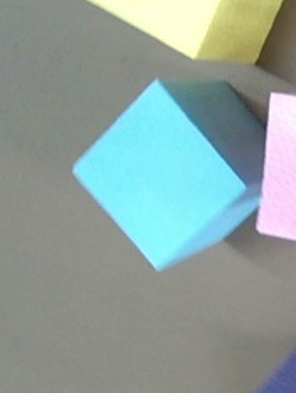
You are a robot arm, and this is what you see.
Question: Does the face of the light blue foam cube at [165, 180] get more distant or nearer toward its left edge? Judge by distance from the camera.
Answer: more distant

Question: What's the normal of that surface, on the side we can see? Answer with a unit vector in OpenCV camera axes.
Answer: [-0.53, 0.16, -0.83]

